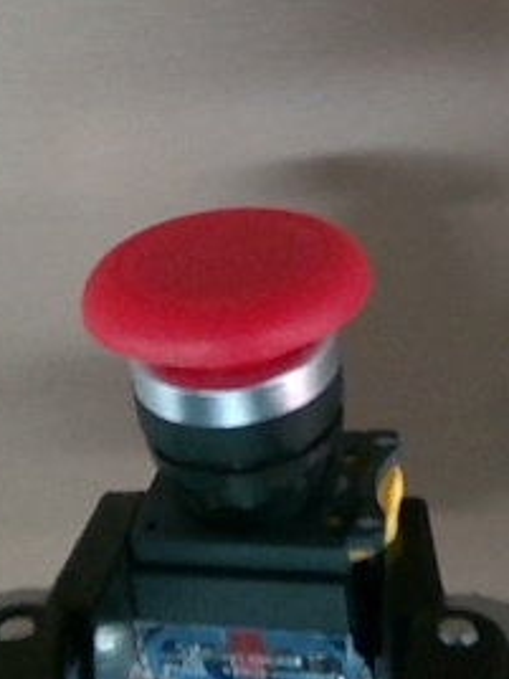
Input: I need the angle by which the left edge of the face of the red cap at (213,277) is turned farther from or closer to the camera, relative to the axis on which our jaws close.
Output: 3° farther from the camera.
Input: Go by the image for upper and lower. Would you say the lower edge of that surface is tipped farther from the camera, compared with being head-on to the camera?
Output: No.
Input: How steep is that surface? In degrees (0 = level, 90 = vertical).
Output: 78°.
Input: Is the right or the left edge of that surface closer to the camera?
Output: The right edge.
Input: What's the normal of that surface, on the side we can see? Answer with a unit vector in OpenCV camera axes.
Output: x=-0.10, y=-0.81, z=-0.58
